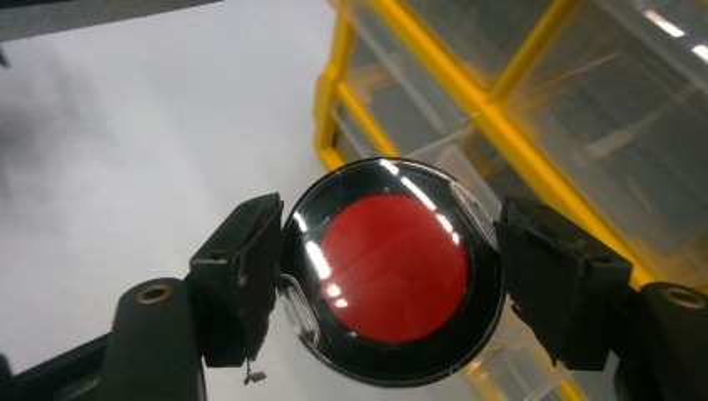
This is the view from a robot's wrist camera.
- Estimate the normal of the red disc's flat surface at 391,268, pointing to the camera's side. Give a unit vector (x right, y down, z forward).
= x=0.00, y=-0.37, z=-0.93
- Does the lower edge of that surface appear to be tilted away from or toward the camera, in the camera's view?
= toward
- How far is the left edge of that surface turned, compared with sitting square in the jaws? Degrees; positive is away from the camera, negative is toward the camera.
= 1
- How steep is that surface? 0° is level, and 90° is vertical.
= 12°
